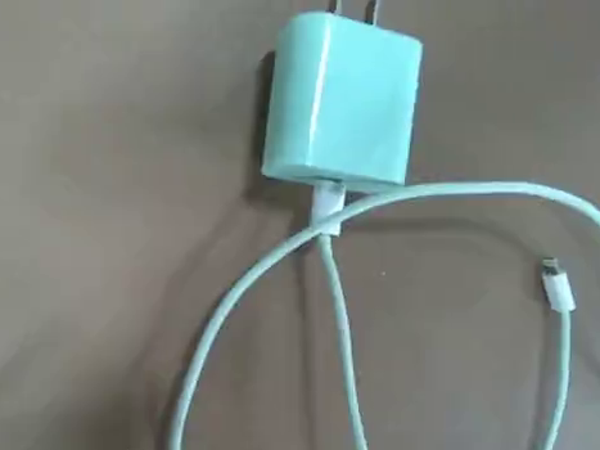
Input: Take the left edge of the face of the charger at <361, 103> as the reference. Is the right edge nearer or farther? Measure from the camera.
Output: farther
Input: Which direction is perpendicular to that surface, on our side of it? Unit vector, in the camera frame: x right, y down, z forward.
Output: [0.32, -0.03, -0.95]
